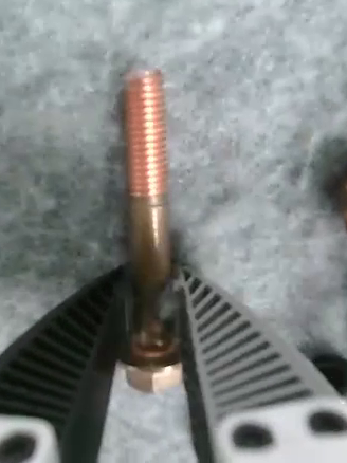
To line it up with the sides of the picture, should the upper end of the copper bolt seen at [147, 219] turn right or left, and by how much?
Turn it 2 deg right.
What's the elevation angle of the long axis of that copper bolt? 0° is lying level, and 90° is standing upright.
0 deg.
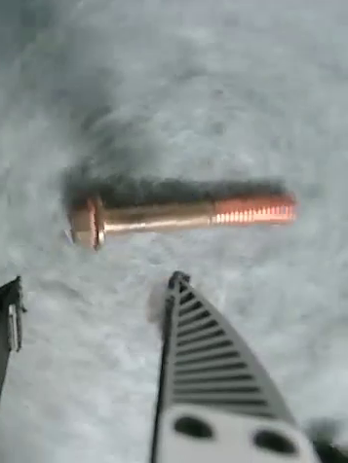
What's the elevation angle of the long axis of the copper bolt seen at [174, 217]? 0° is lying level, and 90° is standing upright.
6 deg.
